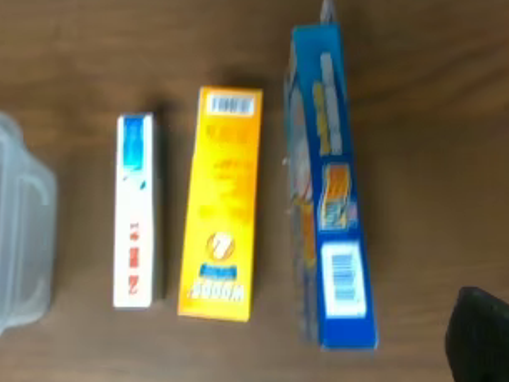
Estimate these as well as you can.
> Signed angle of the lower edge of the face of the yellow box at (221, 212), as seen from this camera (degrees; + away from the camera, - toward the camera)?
-7
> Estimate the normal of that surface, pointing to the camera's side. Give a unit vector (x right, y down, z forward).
[0.02, -0.17, -0.99]
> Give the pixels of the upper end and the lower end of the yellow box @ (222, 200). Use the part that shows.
(230, 88) and (214, 318)
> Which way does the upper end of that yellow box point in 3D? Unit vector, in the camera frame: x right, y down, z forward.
[0.06, -0.98, 0.17]
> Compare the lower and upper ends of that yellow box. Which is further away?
Upper.
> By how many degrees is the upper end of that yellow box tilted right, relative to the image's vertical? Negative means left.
4
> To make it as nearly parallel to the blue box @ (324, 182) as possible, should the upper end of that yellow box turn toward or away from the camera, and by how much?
Turn it 3° toward the camera.
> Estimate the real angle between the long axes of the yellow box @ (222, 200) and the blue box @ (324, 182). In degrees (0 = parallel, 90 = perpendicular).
7°.
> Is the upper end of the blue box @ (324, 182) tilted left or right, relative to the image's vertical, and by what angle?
5° left.
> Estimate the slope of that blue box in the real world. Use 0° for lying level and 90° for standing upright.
4°.
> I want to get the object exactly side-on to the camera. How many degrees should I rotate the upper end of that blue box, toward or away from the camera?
Turn it 8° toward the camera.
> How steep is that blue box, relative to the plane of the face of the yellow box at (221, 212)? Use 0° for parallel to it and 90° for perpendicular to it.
3°.
